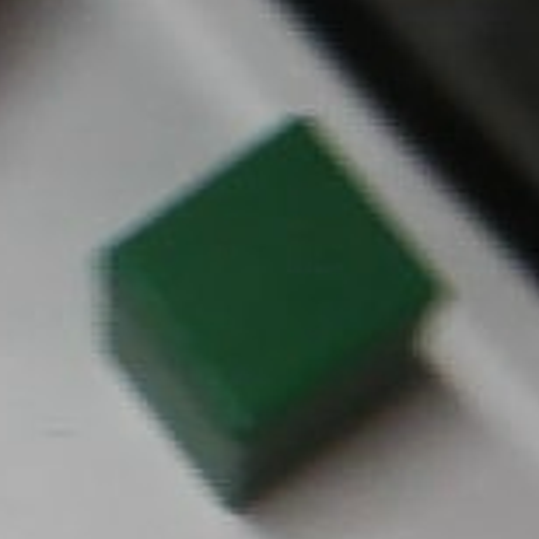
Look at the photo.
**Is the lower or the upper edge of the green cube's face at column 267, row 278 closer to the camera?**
the lower edge

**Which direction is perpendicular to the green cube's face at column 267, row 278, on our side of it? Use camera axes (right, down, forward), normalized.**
x=0.05, y=-0.32, z=-0.95

